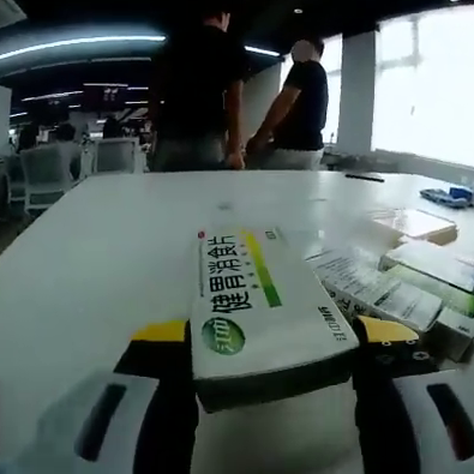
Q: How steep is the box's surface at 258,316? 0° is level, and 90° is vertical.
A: 8°
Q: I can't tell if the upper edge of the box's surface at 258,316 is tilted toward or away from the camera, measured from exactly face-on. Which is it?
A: away
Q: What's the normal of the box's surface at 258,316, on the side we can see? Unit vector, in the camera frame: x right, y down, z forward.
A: x=-0.06, y=-0.86, z=-0.50
